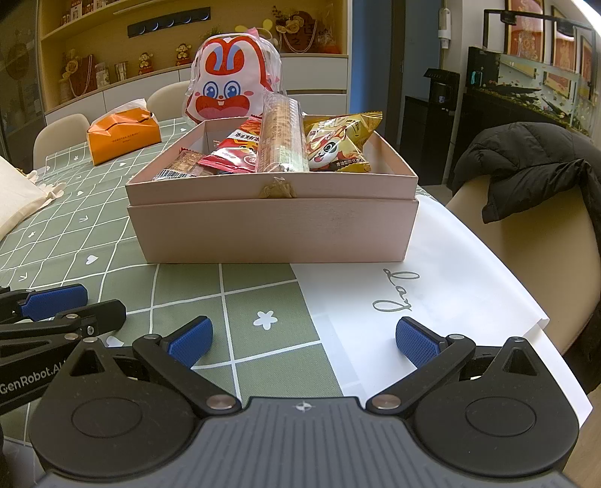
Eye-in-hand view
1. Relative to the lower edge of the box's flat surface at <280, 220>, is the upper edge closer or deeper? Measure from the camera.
closer
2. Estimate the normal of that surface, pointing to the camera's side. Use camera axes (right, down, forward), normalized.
(0.03, 0.55, -0.84)
